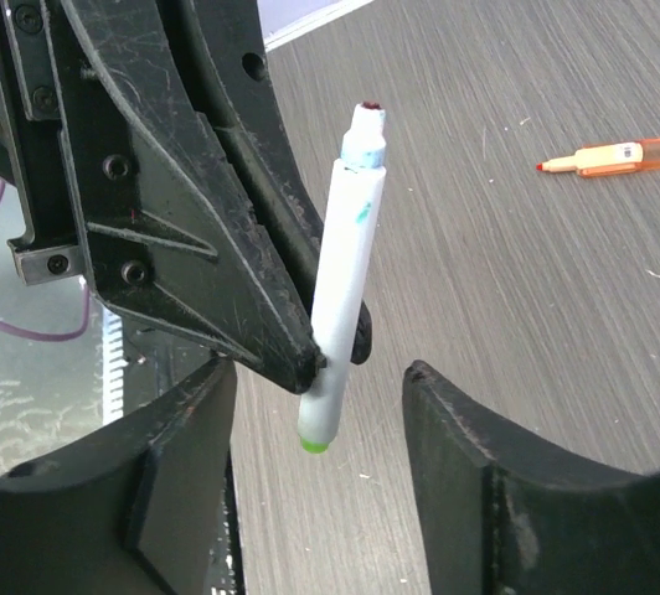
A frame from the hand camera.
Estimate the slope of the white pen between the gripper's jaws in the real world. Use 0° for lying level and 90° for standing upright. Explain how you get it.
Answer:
Ends: upper (367, 102); lower (319, 454)
Axis, lower to upper (right, down, forward): x=0.10, y=-0.83, z=-0.54
Up: x=-0.35, y=-0.37, z=-0.86
Result: 48 degrees
